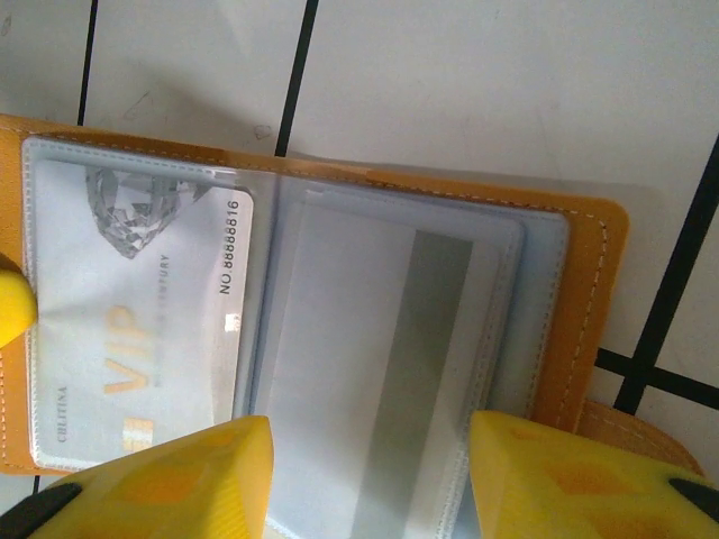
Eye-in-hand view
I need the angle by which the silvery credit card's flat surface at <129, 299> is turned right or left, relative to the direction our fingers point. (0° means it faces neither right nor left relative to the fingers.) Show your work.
Normal (right, down, forward): (-0.04, 0.22, -0.97)
Fingers: (0.00, -0.44, 0.90)
Result: left by 2°
